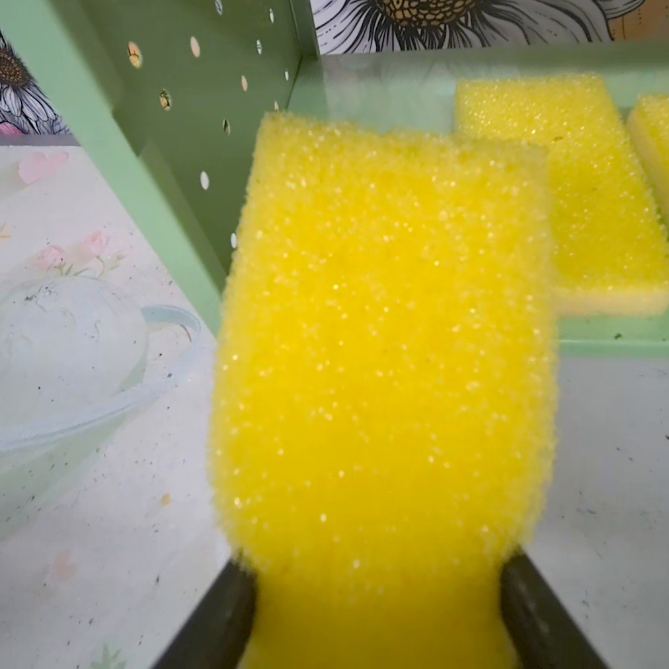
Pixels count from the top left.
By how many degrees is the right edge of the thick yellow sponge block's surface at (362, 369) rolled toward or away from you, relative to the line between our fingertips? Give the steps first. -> Normal (right, down, forward): x=-0.10, y=-0.21, z=-0.97
Line between the fingertips: x=1.00, y=0.00, z=-0.09
Result: toward me by 1 degree
